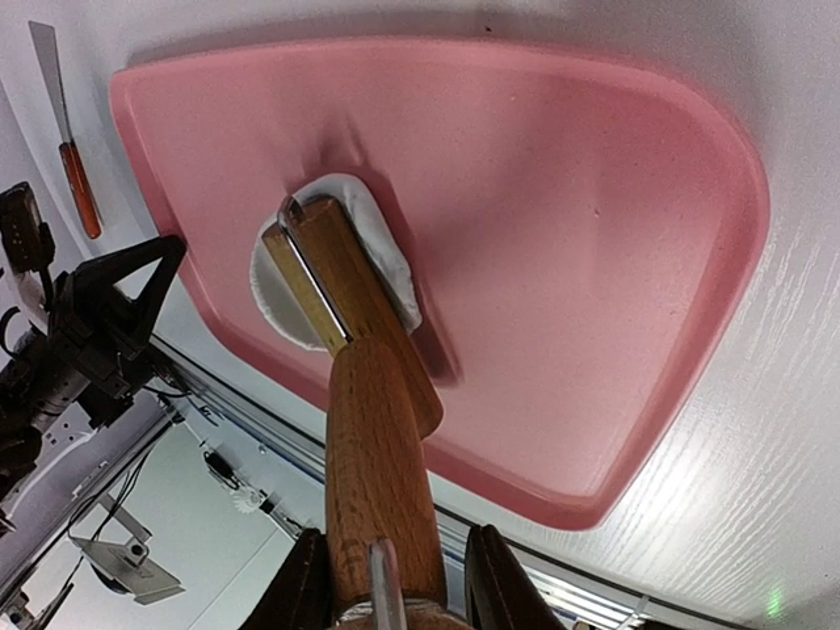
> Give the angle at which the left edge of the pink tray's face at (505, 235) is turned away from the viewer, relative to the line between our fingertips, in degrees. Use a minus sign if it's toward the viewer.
33
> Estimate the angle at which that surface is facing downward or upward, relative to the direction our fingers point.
20° down.
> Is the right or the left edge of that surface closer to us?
Right.
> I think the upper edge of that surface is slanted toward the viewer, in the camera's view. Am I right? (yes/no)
Yes.
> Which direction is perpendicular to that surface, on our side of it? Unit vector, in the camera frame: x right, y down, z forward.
x=-0.54, y=0.61, z=-0.59
